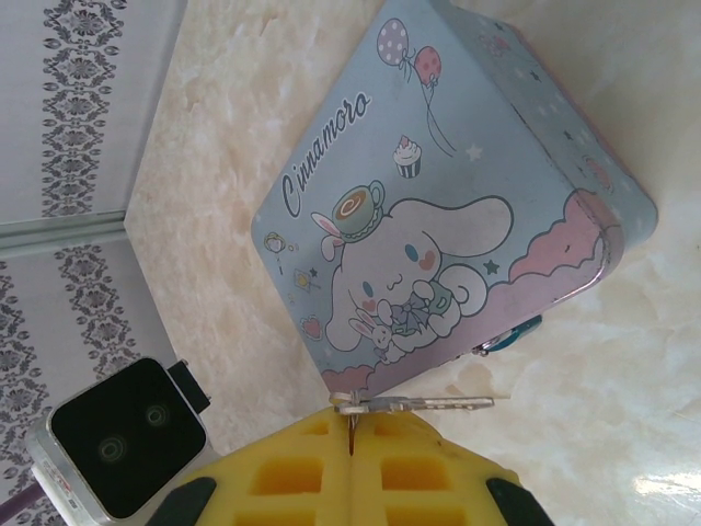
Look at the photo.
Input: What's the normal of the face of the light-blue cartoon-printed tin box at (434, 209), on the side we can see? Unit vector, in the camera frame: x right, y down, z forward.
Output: (-0.71, 0.22, -0.66)
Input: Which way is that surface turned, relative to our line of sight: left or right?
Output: Left
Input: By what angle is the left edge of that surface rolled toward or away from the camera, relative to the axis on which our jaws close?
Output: Away from the camera by 46°
